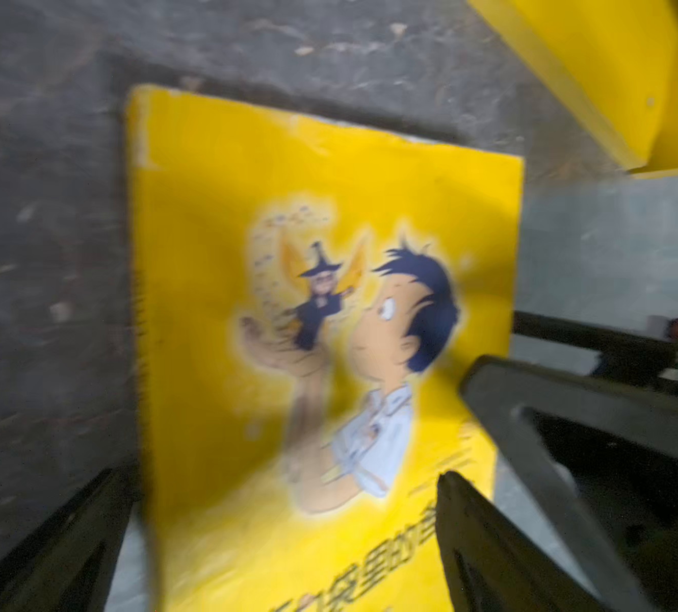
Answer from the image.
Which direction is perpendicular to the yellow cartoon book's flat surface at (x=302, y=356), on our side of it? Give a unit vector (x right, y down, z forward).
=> (0.60, 0.13, -0.79)
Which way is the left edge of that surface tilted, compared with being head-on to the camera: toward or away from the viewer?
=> Toward
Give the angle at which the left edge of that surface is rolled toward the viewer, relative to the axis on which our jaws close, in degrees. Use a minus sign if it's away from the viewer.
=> 26
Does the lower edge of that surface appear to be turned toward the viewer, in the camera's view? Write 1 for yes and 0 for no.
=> 0
